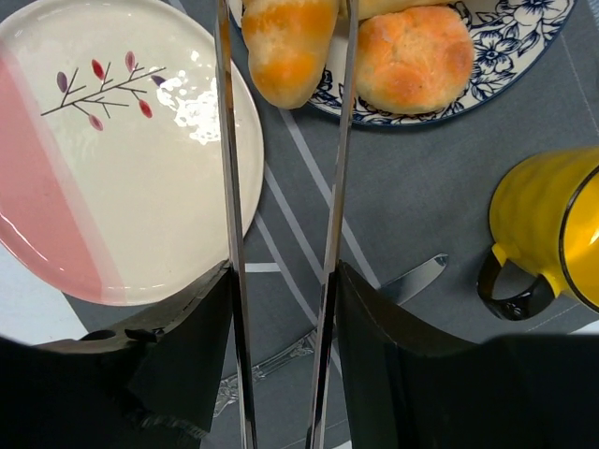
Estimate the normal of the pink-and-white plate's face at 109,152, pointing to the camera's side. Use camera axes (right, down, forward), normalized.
x=-0.03, y=0.17, z=-0.99

